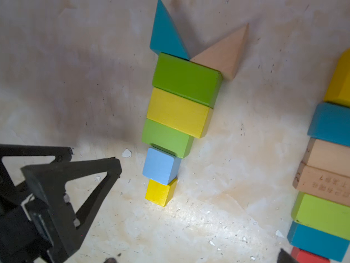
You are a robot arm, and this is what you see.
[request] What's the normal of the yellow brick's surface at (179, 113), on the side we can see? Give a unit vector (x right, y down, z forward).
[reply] [-0.34, 0.02, -0.94]
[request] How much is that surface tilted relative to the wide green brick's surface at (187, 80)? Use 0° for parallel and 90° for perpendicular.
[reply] 0°.
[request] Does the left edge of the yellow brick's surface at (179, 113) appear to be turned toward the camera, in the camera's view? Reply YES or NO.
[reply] NO
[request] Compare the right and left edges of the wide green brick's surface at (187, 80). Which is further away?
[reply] The left edge.
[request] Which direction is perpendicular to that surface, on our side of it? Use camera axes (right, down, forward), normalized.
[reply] [-0.33, 0.02, -0.94]
